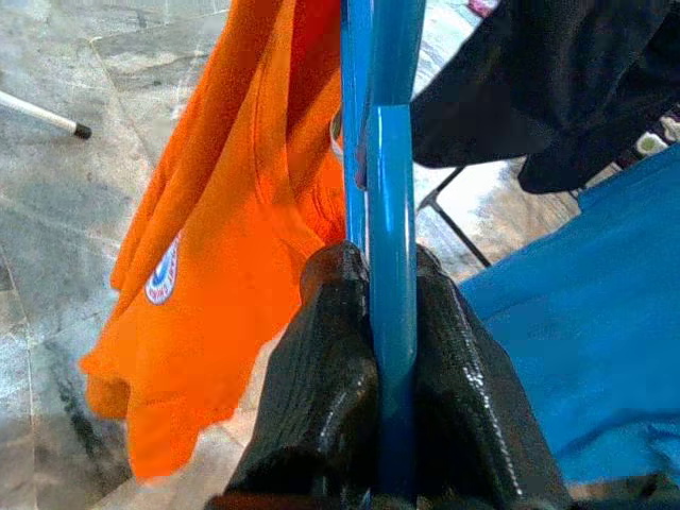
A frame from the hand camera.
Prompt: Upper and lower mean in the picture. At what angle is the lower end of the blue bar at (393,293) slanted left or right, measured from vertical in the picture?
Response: Right by 2 deg

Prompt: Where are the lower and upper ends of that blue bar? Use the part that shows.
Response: (399,499) and (387,105)

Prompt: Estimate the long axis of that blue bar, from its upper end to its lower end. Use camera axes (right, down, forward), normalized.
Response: [0.03, 1.00, -0.01]

